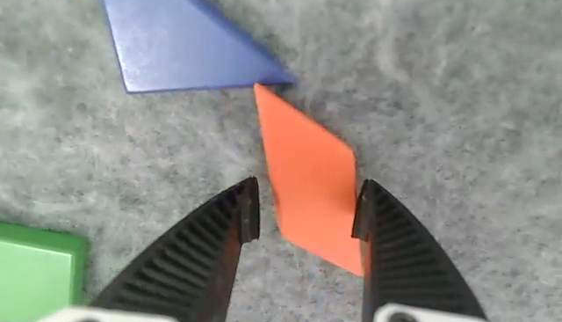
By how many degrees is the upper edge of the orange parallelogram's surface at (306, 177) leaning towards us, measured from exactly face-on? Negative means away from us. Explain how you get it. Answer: Normal (right, down, forward): x=0.02, y=0.45, z=-0.90
Result: 29
